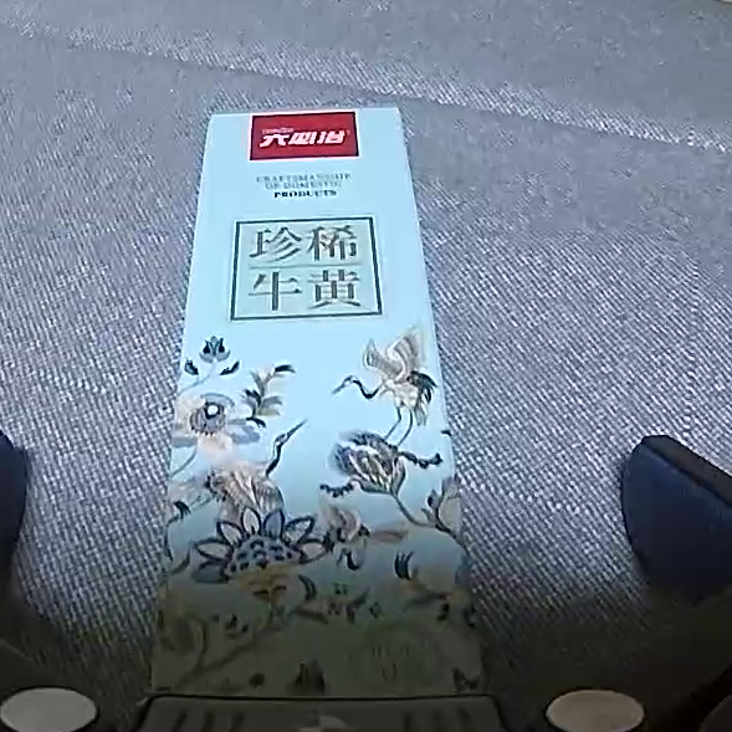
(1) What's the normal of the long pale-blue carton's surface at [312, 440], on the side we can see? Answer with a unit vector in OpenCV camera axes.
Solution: (0.04, -0.63, -0.77)
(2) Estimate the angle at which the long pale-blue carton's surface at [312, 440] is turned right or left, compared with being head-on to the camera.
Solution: 0 degrees
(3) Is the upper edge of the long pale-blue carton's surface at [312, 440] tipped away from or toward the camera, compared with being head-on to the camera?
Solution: away
